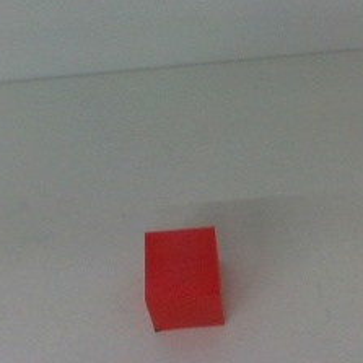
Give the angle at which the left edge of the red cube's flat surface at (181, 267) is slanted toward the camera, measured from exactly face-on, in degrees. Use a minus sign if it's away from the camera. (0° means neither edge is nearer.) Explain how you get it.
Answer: Normal (right, down, forward): (-0.08, -0.54, -0.84)
Result: -5
